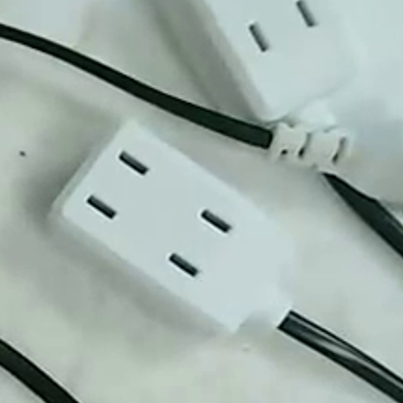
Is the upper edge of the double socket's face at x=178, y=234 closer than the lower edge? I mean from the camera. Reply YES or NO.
NO

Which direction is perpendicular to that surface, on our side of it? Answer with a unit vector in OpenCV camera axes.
x=0.26, y=-0.27, z=-0.93

